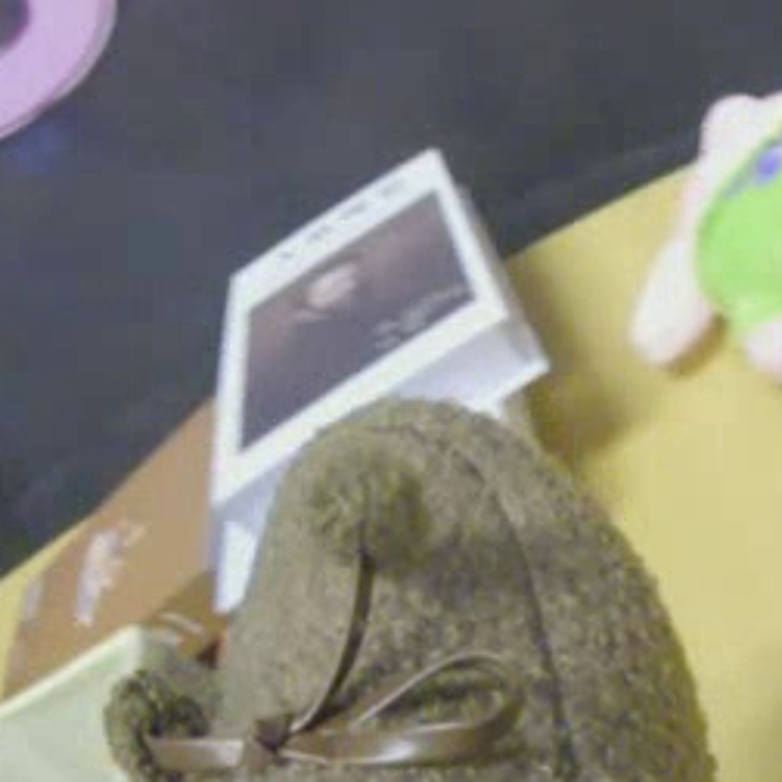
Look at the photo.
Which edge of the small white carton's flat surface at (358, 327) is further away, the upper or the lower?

upper

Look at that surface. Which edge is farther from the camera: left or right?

left

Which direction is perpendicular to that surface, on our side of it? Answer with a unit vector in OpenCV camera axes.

x=-0.57, y=-0.67, z=-0.48

